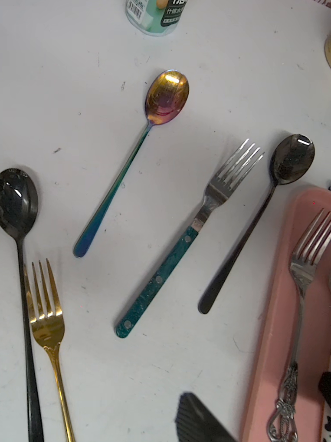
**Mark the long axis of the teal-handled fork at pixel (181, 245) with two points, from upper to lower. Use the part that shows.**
(253, 141) and (118, 336)

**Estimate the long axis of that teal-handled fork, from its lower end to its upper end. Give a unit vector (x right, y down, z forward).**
x=0.51, y=-0.67, z=0.54

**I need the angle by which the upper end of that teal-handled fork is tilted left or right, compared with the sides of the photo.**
35° right

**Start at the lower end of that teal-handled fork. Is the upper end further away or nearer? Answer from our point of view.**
further away

